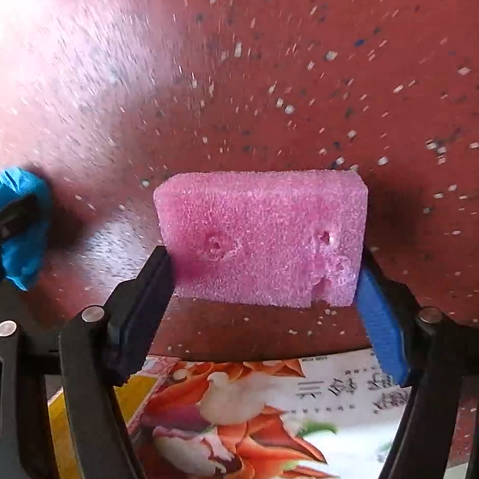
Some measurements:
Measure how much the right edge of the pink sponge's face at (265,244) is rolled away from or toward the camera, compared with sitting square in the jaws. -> Toward by 9°
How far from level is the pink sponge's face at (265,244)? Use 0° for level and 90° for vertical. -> 3°
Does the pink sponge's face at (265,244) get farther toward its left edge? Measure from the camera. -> Yes
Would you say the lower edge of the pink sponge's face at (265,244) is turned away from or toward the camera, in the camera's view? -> Away
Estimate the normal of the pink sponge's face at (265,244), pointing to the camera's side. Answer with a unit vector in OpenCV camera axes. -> [-0.21, 0.41, -0.89]
